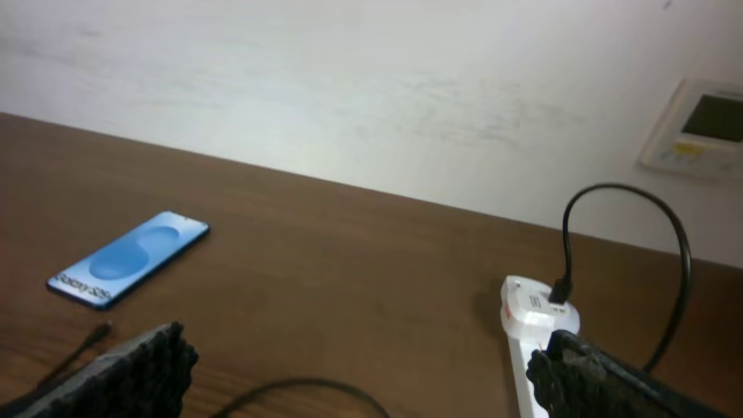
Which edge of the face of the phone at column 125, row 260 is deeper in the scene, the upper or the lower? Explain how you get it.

Normal (right, down, forward): [0.13, -0.85, -0.51]
Result: upper

